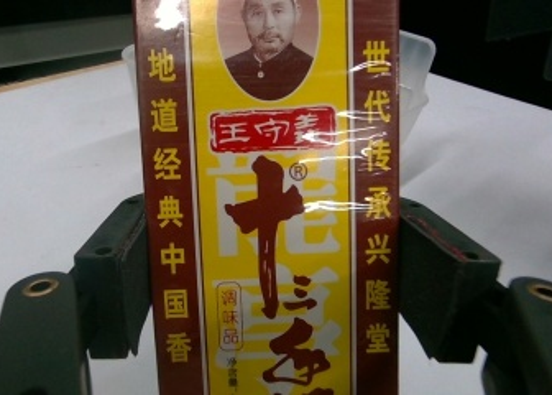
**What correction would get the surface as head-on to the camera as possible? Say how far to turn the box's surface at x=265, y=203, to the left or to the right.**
turn it left by 6 deg

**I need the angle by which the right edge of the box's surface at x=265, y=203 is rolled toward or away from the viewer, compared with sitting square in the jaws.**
away by 1 deg

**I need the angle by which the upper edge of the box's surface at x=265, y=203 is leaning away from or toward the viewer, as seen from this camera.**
toward by 7 deg

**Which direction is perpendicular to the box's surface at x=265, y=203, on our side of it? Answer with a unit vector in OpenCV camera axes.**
[0.13, 0.11, -0.99]

